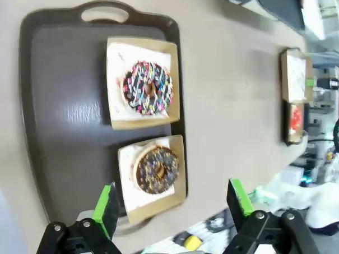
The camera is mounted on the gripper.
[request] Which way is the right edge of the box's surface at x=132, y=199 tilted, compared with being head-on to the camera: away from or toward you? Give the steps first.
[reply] Normal (right, down, forward): x=0.56, y=0.14, z=-0.82
Result: away
